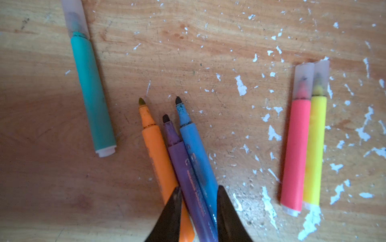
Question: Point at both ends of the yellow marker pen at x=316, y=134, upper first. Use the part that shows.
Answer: x=322, y=60 and x=310, y=210

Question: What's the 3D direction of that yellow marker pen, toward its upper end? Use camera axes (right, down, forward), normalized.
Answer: x=0.21, y=-0.97, z=0.11

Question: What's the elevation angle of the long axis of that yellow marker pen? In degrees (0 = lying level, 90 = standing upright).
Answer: 1°

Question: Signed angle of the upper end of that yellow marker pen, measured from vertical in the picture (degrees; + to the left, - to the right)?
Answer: -5

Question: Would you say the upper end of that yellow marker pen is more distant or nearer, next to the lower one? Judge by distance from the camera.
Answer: More distant

